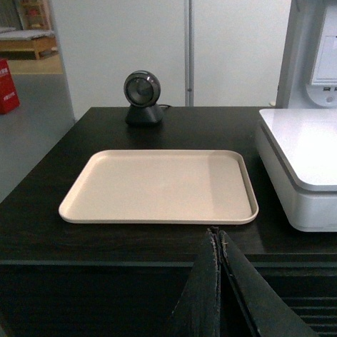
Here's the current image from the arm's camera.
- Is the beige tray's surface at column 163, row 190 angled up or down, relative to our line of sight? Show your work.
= Normal (right, down, forward): x=-0.06, y=-0.85, z=-0.52
Result: up
